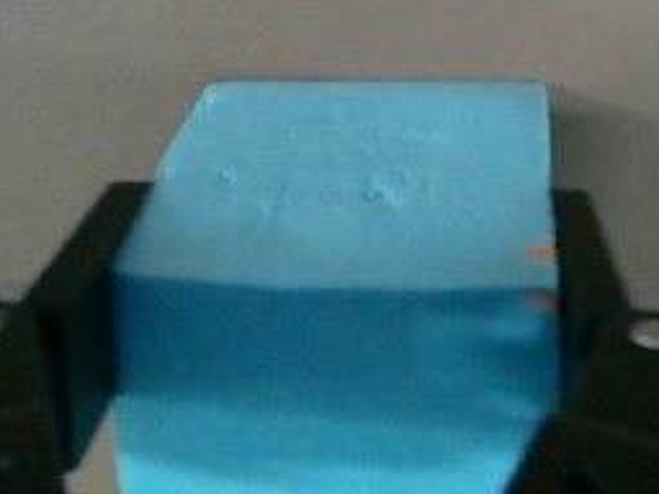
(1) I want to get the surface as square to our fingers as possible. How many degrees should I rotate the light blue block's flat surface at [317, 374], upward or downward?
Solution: 0°
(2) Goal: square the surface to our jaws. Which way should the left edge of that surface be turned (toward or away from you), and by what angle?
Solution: Turn it toward me by 6°
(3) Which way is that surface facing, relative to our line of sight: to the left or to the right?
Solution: To the left
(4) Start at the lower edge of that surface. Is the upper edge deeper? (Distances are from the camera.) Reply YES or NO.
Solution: NO
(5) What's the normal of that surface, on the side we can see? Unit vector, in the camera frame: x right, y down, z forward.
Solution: x=-0.18, y=0.42, z=-0.89
